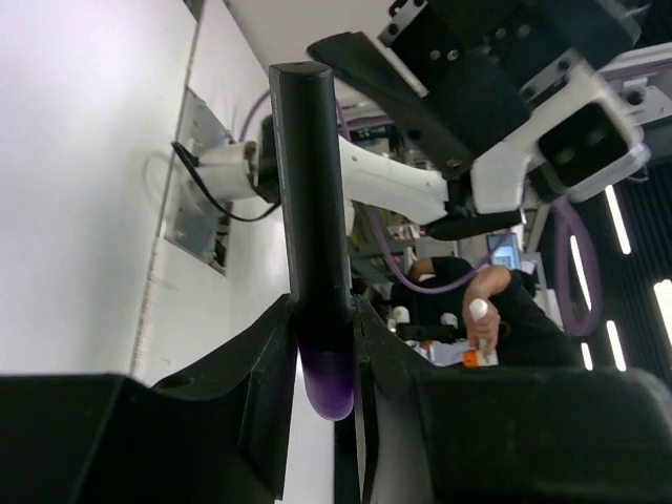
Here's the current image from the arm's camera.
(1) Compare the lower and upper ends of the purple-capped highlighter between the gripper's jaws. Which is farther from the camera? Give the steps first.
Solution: Ends: upper (x=299, y=62); lower (x=333, y=421)
Axis, lower to upper (right, down, forward): x=-0.07, y=-0.92, z=-0.40
Result: Lower.
